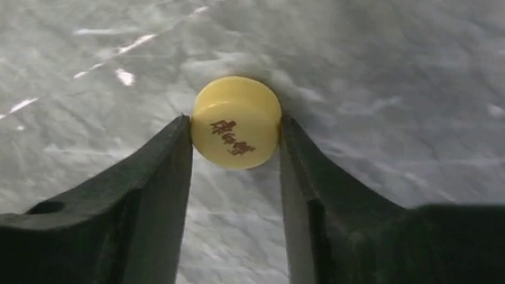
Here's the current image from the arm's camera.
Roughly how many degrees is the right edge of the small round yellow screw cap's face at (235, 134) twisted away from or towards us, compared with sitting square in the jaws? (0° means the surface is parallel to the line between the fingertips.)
towards us by 2 degrees
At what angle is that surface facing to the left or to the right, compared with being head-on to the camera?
to the left by 5 degrees
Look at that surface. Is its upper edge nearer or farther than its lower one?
nearer
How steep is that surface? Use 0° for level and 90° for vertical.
10 degrees
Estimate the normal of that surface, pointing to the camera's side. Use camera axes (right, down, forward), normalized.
(-0.04, 0.62, -0.78)
